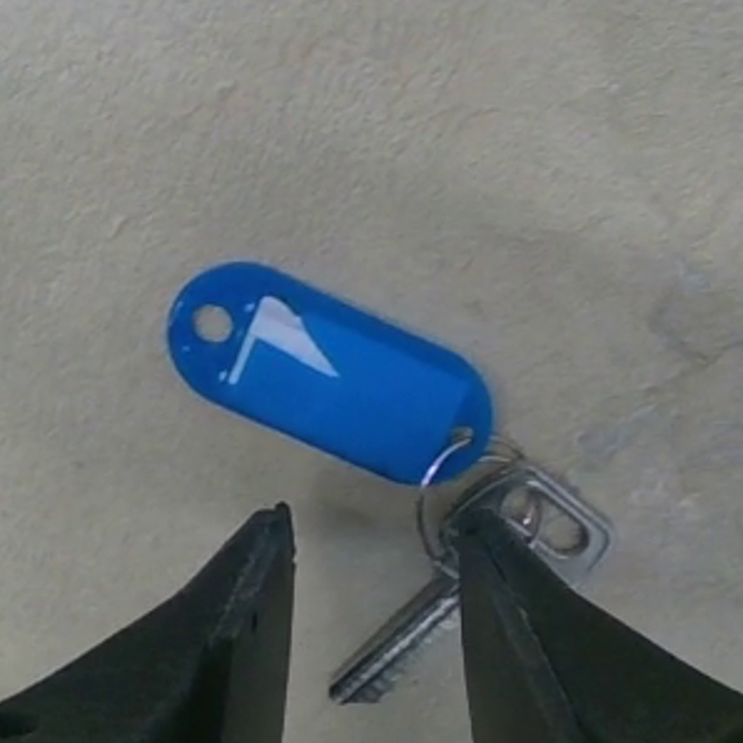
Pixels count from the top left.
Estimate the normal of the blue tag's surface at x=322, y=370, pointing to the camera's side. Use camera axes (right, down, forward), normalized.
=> x=-0.08, y=0.30, z=-0.95
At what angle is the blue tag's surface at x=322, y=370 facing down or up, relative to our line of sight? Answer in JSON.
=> {"direction": "down", "degrees": 18}
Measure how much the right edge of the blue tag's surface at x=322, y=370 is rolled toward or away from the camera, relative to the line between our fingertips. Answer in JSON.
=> {"direction": "toward", "degrees": 4}
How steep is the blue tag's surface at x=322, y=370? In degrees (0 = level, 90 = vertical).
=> 3°
